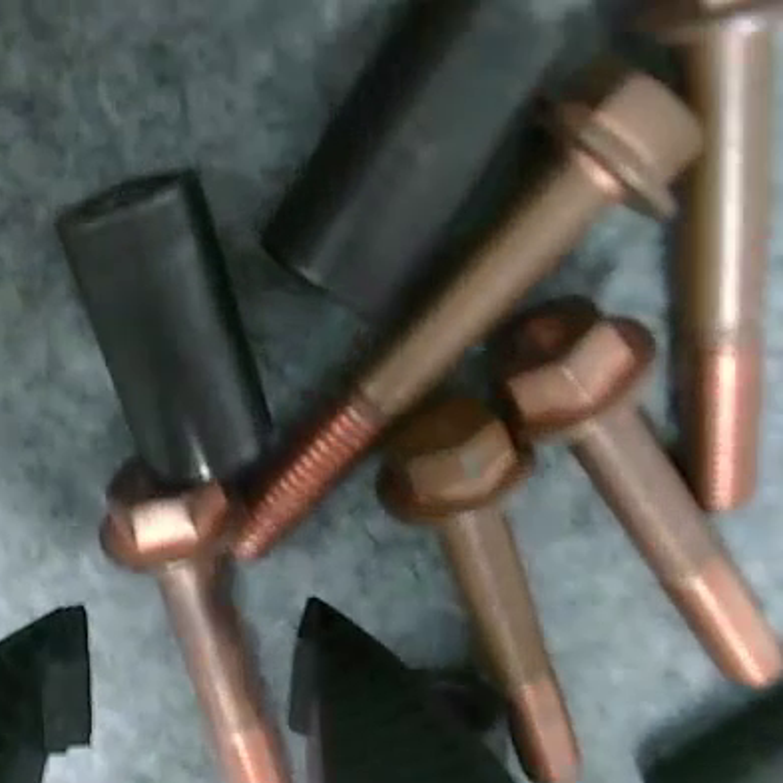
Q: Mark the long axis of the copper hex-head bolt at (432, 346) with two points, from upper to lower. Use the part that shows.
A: (674, 93) and (234, 551)
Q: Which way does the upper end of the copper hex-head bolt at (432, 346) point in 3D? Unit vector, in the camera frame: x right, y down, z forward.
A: [0.67, -0.72, -0.19]
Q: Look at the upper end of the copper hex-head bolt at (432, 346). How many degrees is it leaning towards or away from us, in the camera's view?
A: 8° towards
